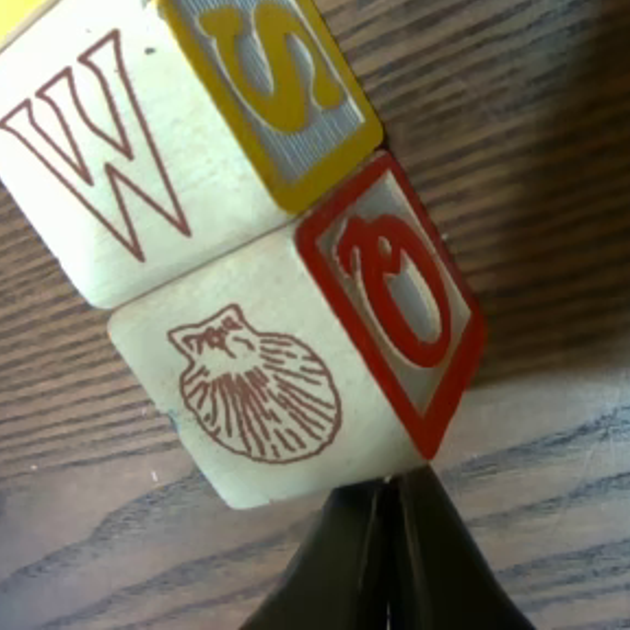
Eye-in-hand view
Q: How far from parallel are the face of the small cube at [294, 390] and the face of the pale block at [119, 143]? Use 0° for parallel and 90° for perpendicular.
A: 3°.
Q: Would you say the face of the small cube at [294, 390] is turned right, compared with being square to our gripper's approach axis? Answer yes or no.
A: No.
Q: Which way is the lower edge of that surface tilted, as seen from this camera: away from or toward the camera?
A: Away from the camera.
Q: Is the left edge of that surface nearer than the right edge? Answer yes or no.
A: No.
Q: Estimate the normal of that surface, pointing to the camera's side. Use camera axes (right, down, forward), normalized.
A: [-0.40, 0.46, -0.80]
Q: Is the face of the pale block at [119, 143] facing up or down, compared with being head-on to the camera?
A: Down.
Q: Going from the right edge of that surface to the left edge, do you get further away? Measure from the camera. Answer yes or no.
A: Yes.
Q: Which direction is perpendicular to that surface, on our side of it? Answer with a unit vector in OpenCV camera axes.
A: [-0.35, 0.48, -0.80]
